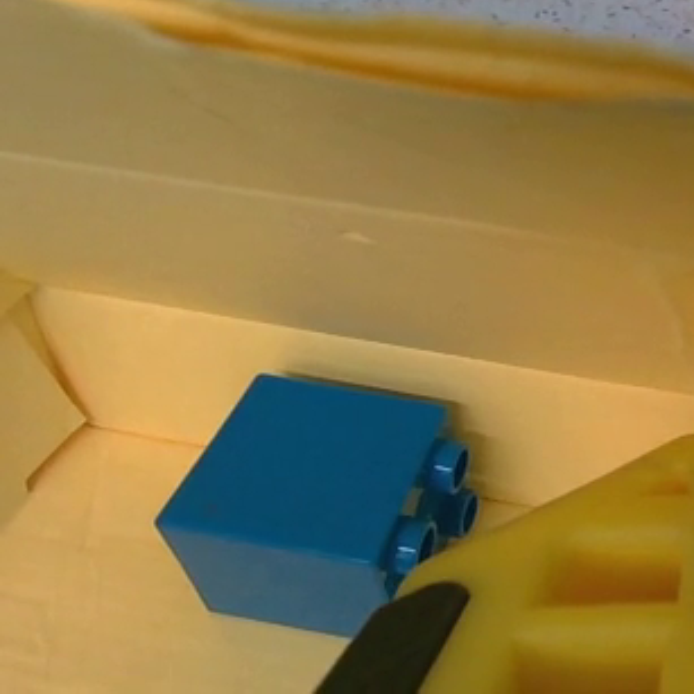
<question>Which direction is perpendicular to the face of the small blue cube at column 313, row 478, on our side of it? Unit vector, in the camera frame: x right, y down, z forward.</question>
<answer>x=-0.22, y=-0.58, z=-0.79</answer>
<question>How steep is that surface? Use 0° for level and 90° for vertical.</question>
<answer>5 deg</answer>
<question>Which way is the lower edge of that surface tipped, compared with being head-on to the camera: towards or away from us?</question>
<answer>towards us</answer>
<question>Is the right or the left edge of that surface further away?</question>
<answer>the left edge</answer>
